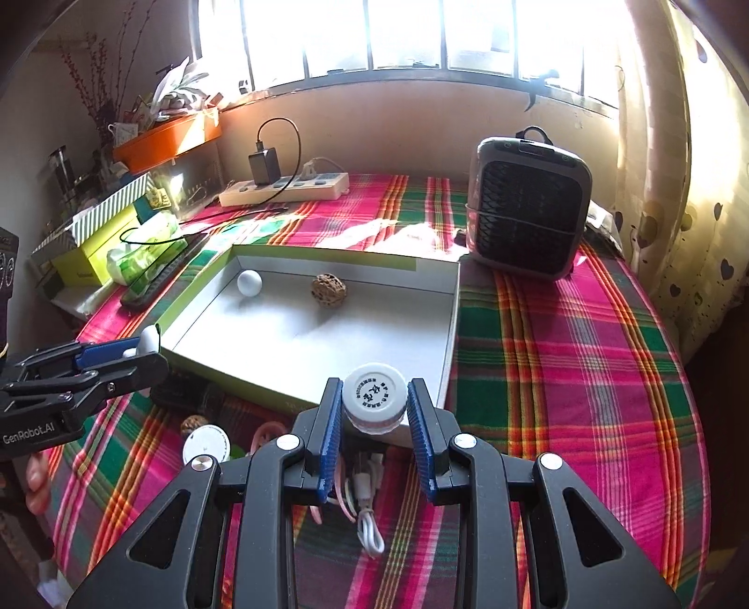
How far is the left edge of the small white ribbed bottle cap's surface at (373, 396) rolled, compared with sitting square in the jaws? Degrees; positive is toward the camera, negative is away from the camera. -3
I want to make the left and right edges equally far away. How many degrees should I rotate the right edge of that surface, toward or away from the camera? Turn it 2 degrees away from the camera
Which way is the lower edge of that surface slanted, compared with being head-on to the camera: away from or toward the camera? Toward
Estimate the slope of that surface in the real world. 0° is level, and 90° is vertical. 12 degrees
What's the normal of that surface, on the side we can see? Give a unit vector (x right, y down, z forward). (-0.04, -0.57, -0.82)
